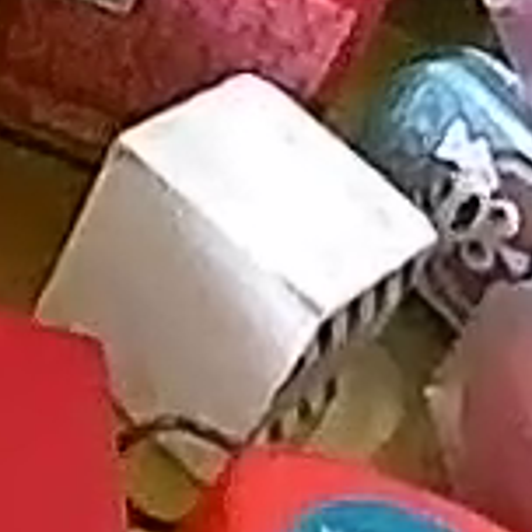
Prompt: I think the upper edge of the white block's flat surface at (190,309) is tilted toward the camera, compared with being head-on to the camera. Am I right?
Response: Yes.

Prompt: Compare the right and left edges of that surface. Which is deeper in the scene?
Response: Left.

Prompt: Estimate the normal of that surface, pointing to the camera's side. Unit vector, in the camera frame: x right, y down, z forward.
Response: x=-0.46, y=0.31, z=-0.83

